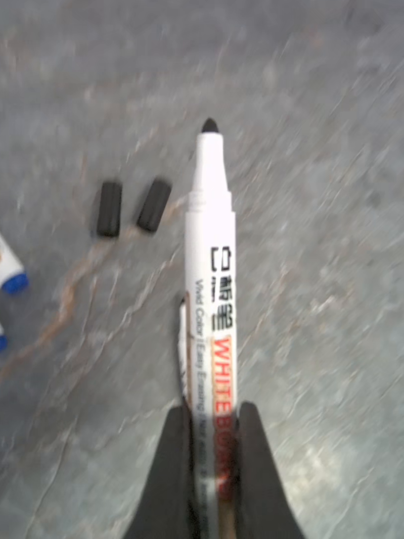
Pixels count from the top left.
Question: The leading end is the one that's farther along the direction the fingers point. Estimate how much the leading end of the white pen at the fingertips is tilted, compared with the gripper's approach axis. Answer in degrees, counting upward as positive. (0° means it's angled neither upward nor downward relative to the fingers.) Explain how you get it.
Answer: Ends: upper x=208, y=118; lower x=217, y=538
Axis, lower to upper (right, down, forward): (-0.02, -1.00, -0.06)
Fingers: (0.00, -0.53, 0.85)
Result: 62

